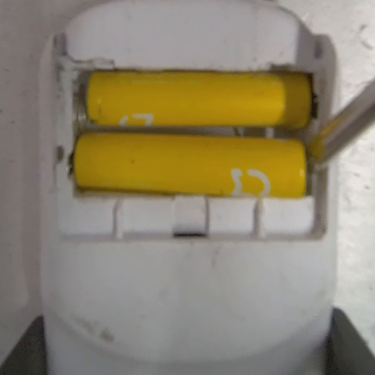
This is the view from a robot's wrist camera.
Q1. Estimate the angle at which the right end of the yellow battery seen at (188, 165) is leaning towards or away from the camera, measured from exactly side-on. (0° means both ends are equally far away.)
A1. 1 degree towards.

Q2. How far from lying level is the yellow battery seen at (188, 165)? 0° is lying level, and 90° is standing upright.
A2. 3 degrees.

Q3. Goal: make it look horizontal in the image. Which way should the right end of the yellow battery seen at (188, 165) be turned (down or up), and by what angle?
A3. Turn it 2 degrees up.

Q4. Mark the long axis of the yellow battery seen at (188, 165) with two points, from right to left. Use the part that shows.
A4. (306, 169) and (72, 161)

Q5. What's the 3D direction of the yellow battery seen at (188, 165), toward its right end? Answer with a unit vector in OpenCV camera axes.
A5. x=1.00, y=0.02, z=-0.02

